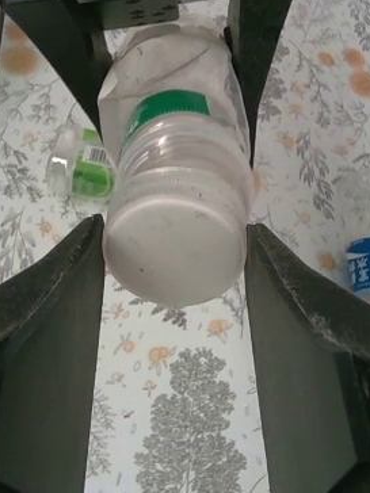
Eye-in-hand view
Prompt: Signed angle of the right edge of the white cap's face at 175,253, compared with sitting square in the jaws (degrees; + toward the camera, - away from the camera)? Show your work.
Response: Normal (right, down, forward): [-0.01, 0.59, -0.80]
Line between the fingertips: [1.00, 0.00, 0.00]
Result: 1

